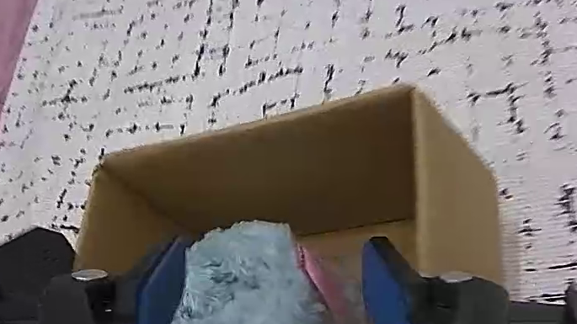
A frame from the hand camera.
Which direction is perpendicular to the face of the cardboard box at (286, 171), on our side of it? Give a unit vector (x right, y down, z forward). x=-0.10, y=0.85, z=-0.51
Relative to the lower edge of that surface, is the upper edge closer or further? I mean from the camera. closer
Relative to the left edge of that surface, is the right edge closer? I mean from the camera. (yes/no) yes
